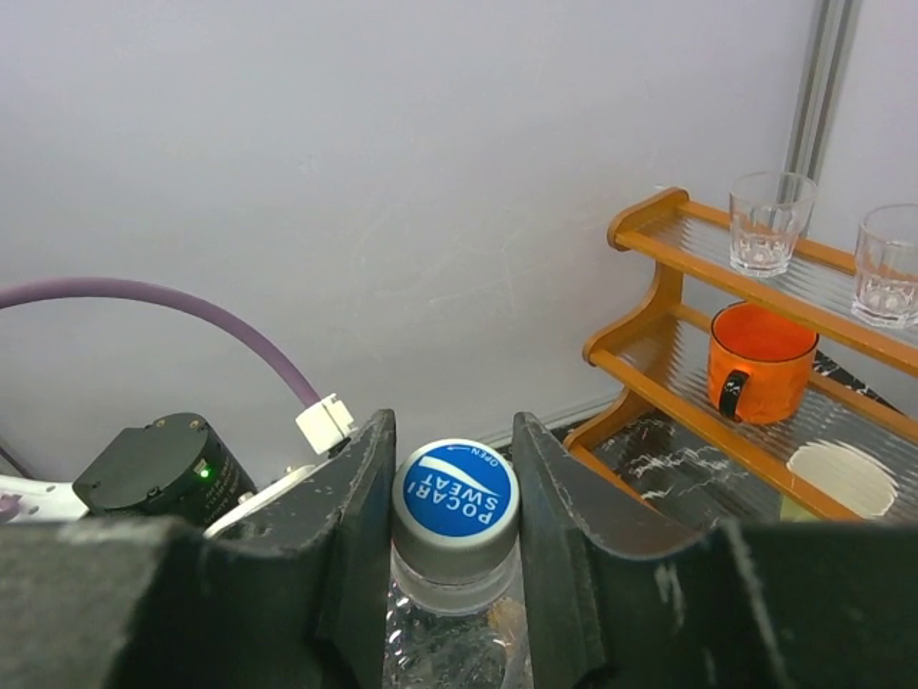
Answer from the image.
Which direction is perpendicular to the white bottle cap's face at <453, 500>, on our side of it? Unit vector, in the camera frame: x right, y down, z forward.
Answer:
x=0.02, y=-0.64, z=-0.77
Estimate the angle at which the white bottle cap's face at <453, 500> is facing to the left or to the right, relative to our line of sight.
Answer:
right by 1°
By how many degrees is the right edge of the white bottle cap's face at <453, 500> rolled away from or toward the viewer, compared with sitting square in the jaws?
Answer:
away by 2°
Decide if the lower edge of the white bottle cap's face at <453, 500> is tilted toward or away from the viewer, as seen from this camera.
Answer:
toward
